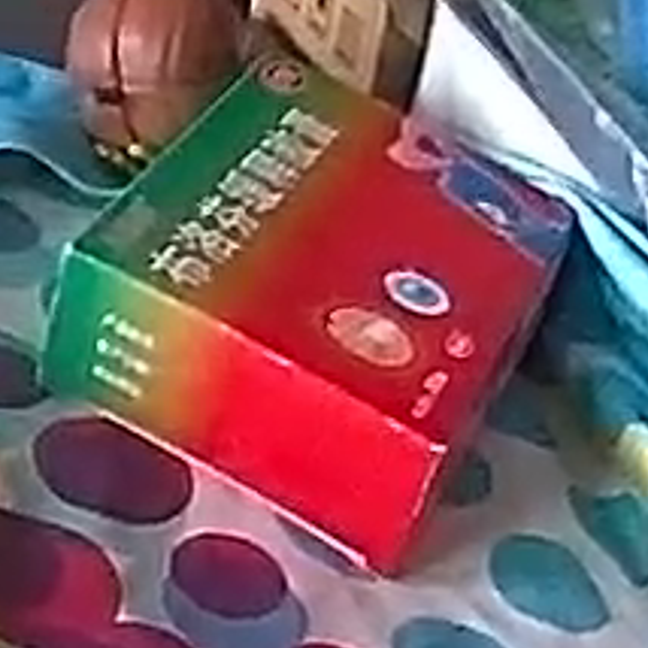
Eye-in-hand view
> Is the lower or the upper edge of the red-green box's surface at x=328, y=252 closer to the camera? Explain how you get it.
Normal (right, down, forward): [0.29, -0.80, -0.53]
Result: lower
